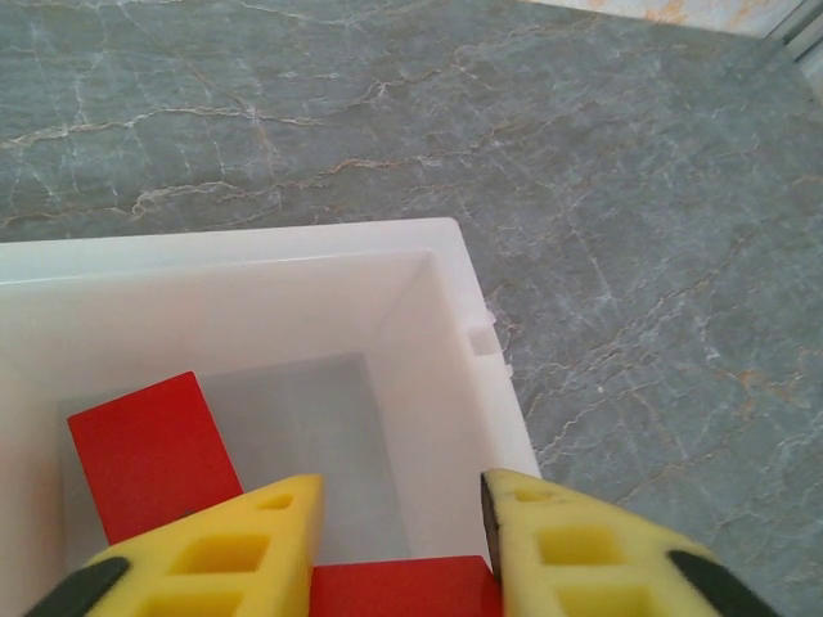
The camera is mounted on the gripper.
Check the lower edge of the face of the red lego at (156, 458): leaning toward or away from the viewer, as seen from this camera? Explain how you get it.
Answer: Normal (right, down, forward): (0.32, -0.40, -0.86)
Result: Toward.
